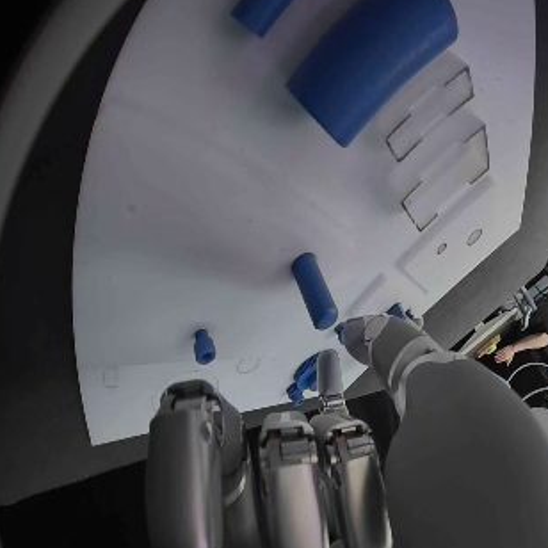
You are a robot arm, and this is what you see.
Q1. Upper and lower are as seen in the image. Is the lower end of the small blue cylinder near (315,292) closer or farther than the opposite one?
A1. closer

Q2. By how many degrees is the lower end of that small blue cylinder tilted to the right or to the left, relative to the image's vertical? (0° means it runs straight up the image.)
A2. right by 22°

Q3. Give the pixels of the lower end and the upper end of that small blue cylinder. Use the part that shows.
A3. (329,327) and (300,256)

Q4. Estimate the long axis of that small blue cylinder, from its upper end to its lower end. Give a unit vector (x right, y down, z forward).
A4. (0.31, 0.71, -0.63)

